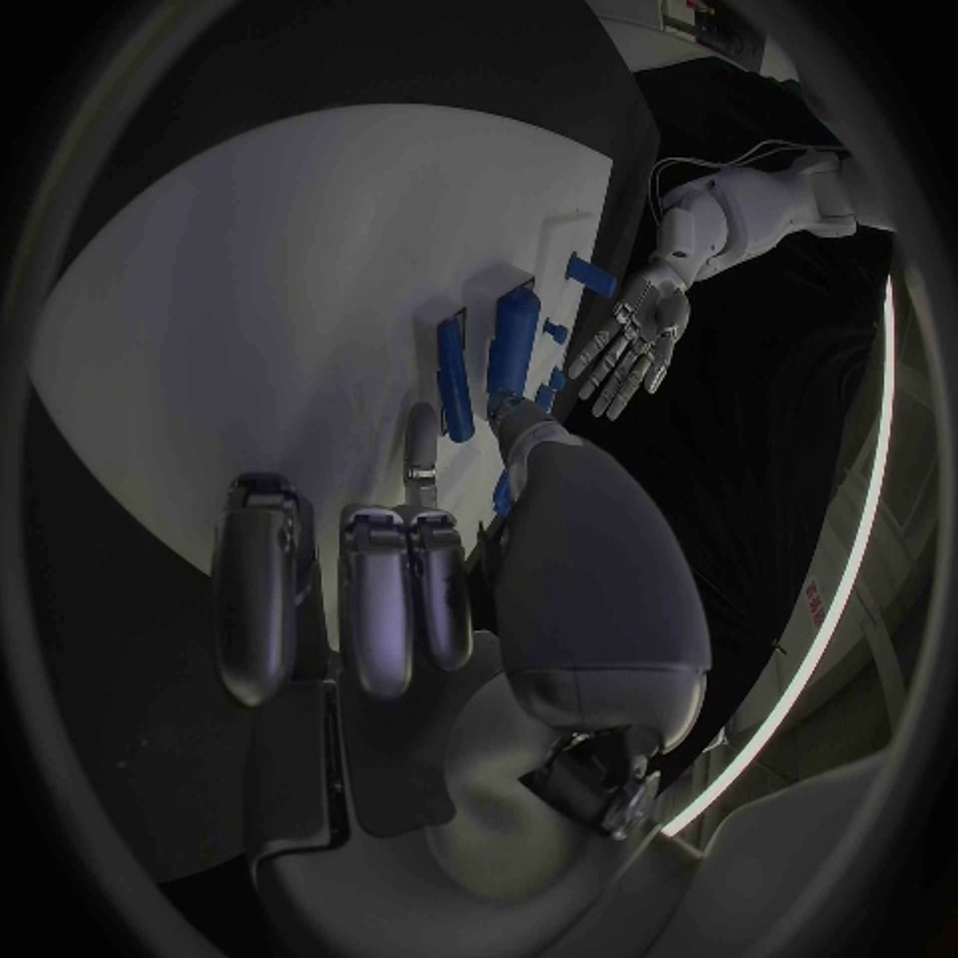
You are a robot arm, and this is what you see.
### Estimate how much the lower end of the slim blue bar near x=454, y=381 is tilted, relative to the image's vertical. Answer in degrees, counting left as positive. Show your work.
Ends: lower x=462, y=442; upper x=445, y=319
Result: -8

